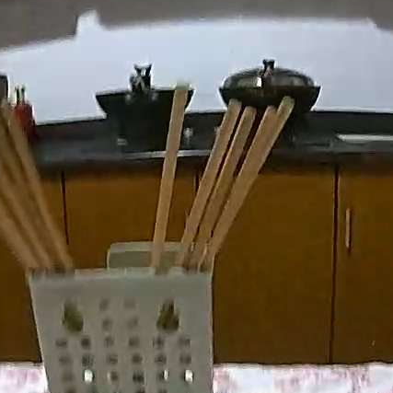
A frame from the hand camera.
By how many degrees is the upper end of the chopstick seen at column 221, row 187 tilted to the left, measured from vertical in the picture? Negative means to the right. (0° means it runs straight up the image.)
-21
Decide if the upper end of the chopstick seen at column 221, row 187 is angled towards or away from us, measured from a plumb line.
Towards
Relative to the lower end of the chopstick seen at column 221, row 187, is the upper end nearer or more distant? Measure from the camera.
Nearer
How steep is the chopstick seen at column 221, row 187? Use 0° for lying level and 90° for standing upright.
61 degrees
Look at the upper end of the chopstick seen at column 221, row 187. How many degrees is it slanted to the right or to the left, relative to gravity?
Right by 20 degrees
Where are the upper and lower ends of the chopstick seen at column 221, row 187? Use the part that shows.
column 252, row 107 and column 191, row 268
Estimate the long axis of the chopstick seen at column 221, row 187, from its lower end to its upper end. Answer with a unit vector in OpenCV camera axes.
[0.28, -0.81, -0.51]
